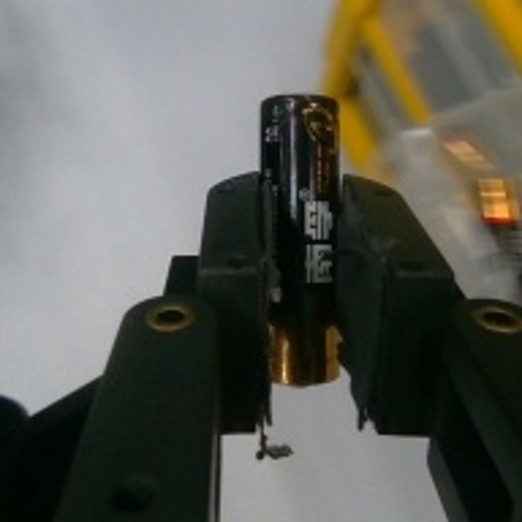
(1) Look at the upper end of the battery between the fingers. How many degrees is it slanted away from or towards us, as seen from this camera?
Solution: 8 deg towards
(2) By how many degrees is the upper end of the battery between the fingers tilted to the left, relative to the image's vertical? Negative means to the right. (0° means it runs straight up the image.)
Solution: 1
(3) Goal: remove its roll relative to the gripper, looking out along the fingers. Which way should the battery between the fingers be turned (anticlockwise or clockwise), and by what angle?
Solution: turn it 1 deg clockwise
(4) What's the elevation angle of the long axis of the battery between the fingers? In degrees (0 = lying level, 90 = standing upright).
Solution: 22 deg
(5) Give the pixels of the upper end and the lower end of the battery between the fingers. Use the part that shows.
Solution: (299, 96) and (302, 384)
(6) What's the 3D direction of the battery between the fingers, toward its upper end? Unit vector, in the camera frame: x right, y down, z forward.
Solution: [-0.01, -0.99, -0.17]
